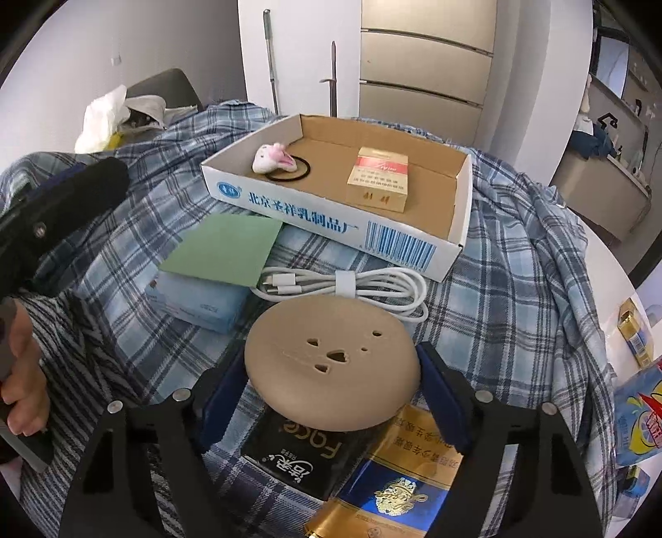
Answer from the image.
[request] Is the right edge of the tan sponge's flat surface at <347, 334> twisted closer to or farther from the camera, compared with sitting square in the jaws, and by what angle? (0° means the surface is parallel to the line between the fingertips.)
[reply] farther from the camera by 5°
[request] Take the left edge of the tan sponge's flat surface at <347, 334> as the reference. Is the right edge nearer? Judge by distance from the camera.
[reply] no
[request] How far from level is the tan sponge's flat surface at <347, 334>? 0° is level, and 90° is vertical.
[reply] 19°
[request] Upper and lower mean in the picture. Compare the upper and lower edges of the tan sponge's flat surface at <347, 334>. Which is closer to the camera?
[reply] the lower edge
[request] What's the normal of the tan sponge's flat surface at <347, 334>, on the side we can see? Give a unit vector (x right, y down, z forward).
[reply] (0.10, -0.84, -0.53)
